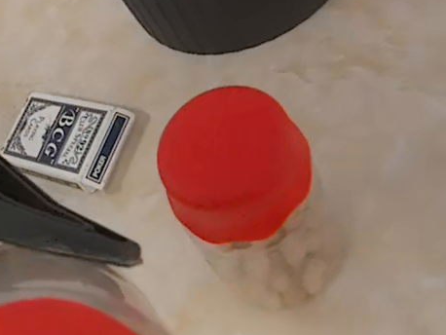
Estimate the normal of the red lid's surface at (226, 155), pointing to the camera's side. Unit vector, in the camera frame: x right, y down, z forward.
[-0.23, -0.43, -0.87]

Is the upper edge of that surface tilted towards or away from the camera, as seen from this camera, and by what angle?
away from the camera by 27°

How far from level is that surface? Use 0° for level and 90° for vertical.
5°

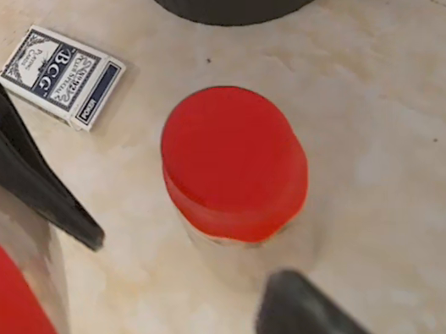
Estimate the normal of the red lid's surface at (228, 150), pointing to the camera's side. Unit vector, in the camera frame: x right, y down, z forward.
[-0.07, -0.33, -0.94]

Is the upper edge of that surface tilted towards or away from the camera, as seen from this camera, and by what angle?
away from the camera by 21°

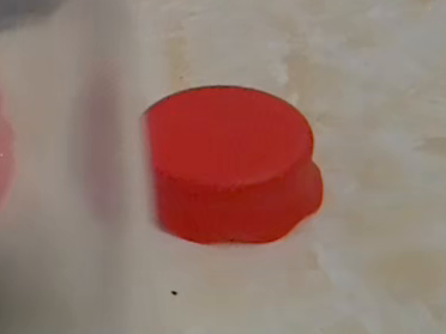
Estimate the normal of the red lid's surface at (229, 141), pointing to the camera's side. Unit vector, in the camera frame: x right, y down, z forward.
[0.04, -0.72, -0.69]

